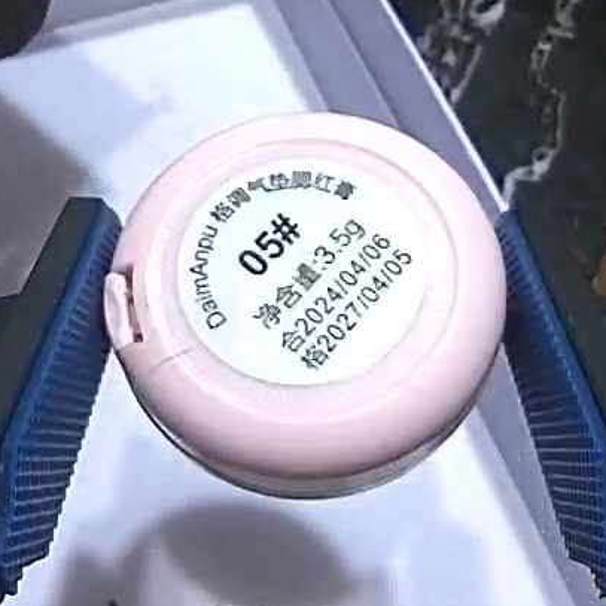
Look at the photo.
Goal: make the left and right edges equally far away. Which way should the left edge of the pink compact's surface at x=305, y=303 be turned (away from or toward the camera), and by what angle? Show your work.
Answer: Normal (right, down, forward): x=-0.06, y=-0.32, z=-0.95
Result: Turn it 3 degrees toward the camera
